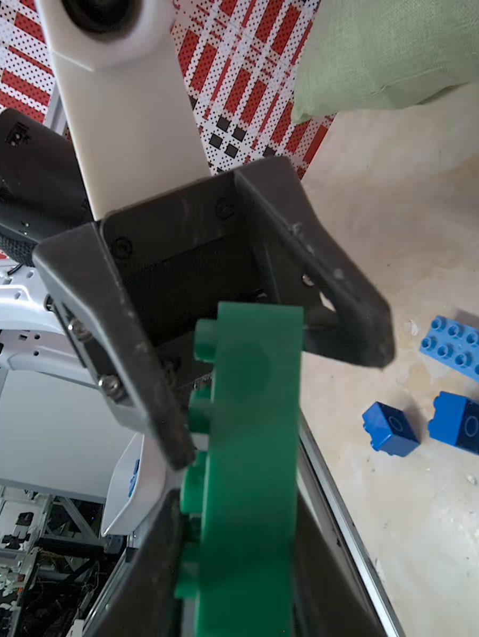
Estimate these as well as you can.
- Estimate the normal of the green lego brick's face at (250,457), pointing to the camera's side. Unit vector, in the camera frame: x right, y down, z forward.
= (0.07, -0.14, -0.99)
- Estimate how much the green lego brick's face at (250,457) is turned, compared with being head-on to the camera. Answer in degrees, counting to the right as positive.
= 6
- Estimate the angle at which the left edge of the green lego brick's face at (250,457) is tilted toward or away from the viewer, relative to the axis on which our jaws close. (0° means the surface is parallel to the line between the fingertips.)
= 3 deg toward the viewer.
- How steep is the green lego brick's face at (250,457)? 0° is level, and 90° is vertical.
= 69 deg.
